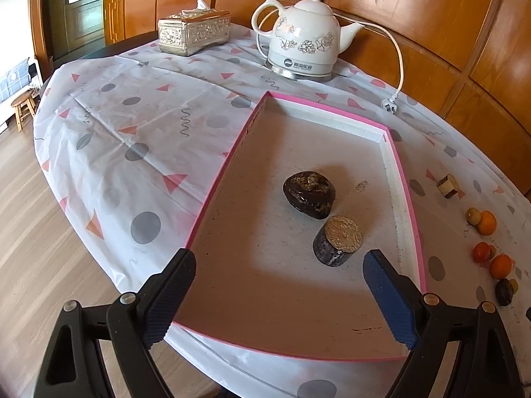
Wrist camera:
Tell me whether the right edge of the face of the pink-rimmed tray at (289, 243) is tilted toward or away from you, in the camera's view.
Away.
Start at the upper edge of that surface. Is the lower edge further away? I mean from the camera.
No.
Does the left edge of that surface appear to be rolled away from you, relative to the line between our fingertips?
No.
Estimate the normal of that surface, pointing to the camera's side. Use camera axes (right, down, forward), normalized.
(0.14, -0.60, -0.79)
